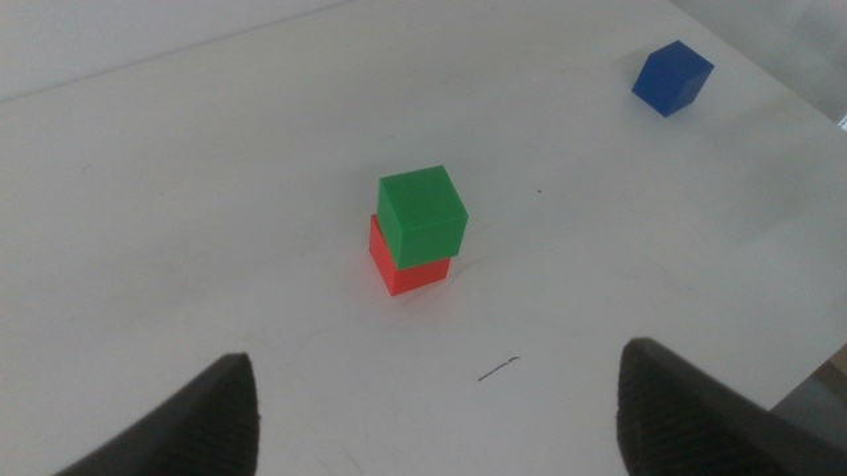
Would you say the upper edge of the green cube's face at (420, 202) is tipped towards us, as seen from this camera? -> no
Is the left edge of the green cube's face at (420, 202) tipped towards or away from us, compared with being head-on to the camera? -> towards us
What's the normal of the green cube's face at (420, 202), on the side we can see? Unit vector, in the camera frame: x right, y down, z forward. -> x=0.13, y=-0.55, z=-0.82
